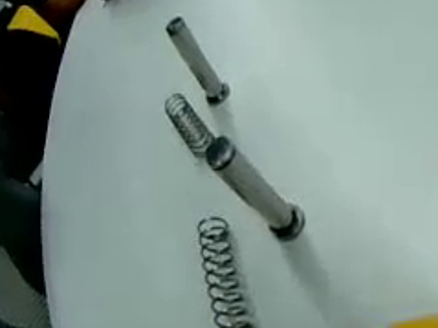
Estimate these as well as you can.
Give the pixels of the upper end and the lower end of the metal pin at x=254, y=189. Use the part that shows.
x=212, y=143 and x=299, y=232
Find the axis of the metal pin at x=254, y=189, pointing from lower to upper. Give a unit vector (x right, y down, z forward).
x=-0.52, y=-0.50, z=-0.69
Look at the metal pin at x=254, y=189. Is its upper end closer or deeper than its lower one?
Closer.
